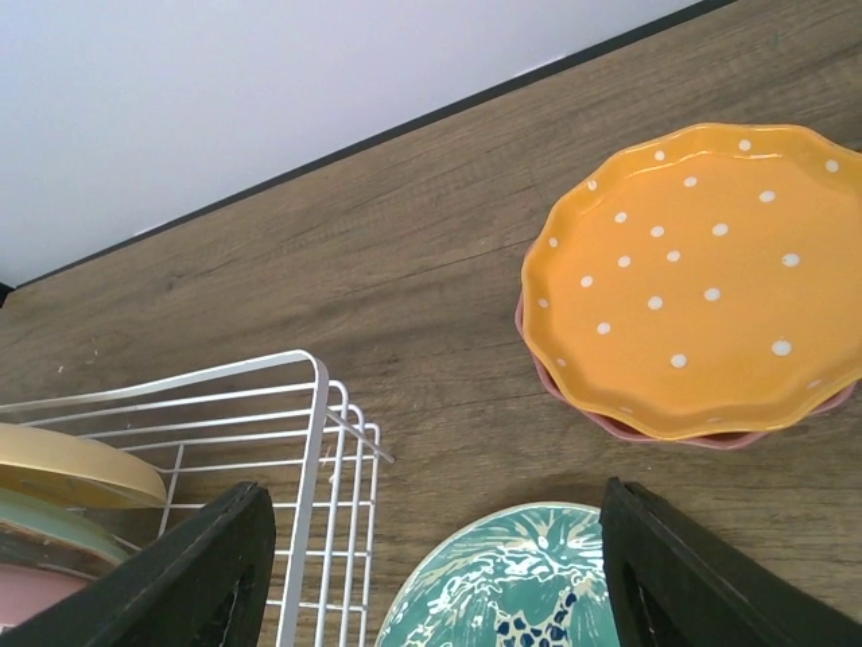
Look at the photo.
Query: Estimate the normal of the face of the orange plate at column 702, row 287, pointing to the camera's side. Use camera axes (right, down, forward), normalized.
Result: [-0.52, -0.41, -0.75]
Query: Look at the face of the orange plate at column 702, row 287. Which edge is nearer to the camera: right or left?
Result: Right.
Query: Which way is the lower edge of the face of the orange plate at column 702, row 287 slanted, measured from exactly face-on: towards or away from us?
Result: Towards.
